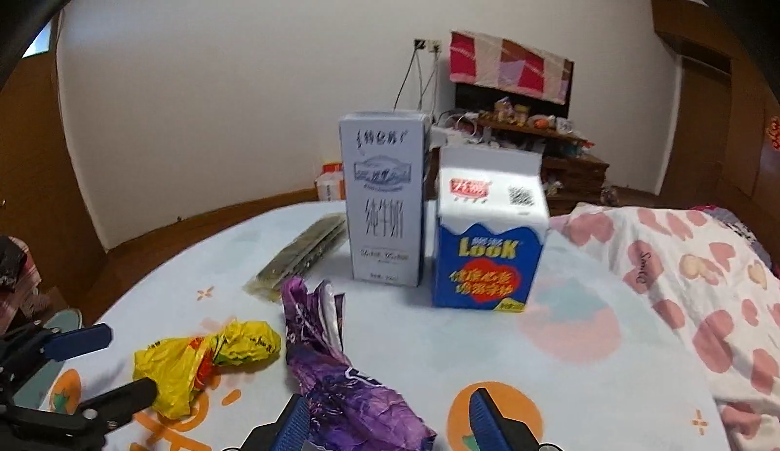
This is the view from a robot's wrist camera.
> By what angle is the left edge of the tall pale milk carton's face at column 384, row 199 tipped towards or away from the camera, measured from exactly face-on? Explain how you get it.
Normal (right, down, forward): [-0.23, 0.42, -0.87]
Result: 15° away
